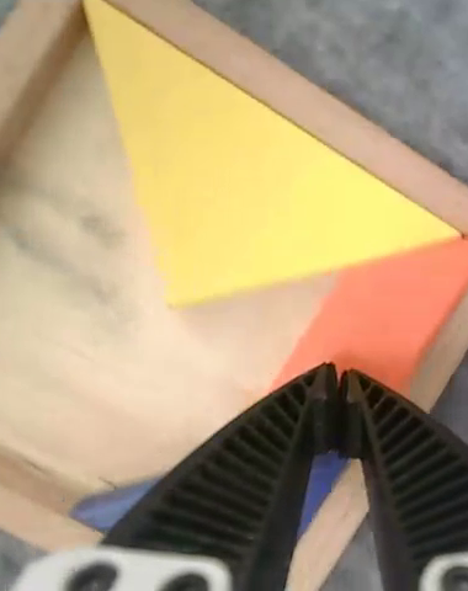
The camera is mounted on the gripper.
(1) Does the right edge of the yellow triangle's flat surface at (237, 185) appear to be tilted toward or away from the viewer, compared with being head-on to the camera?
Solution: toward
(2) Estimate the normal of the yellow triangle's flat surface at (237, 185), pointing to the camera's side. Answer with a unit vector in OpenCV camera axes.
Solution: (-0.16, 0.08, -0.98)
